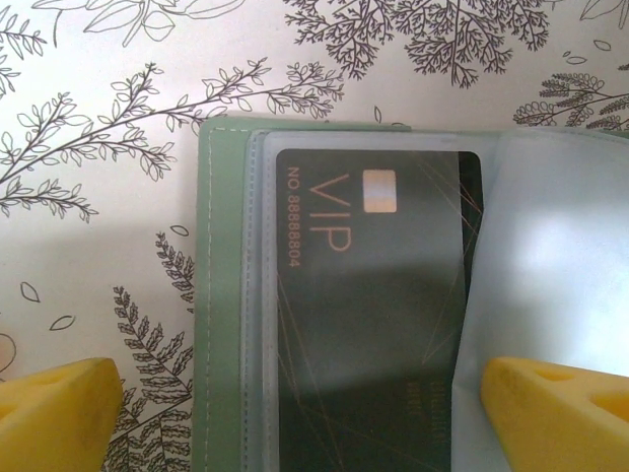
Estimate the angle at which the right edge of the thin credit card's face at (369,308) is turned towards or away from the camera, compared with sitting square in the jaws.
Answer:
3 deg away from the camera
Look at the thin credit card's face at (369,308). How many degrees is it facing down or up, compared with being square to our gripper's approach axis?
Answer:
32 deg up
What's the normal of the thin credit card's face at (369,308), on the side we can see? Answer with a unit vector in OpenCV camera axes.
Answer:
[0.05, -0.10, -0.99]
